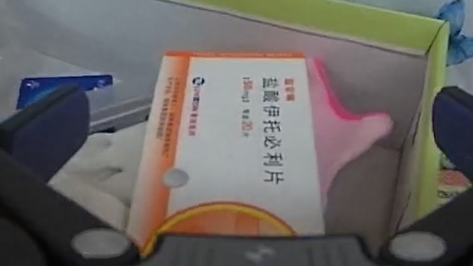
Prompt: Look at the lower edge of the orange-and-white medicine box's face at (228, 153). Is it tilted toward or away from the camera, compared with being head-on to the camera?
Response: toward

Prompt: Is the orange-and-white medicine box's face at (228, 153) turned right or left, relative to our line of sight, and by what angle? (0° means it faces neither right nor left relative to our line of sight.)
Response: 2 degrees left

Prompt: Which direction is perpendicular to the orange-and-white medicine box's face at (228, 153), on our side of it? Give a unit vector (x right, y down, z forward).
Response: x=-0.01, y=-0.69, z=-0.72

